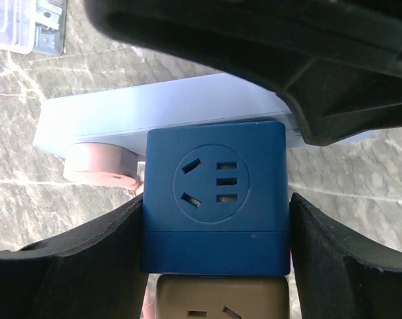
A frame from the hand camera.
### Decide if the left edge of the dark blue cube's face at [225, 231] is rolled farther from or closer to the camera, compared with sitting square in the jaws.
Farther.

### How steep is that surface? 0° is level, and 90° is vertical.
24 degrees.

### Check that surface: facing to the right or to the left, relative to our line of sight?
Left.

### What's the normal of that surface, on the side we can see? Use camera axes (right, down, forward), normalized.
(-0.27, -0.23, -0.94)

